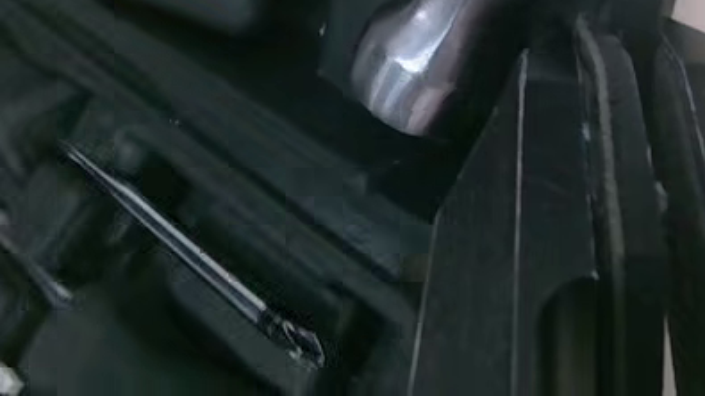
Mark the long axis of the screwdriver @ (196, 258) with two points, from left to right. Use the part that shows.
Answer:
(65, 143) and (321, 367)
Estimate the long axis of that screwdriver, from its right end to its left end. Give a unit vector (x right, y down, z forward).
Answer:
x=-0.69, y=-0.49, z=0.53
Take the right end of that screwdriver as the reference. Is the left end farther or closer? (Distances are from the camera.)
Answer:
Farther
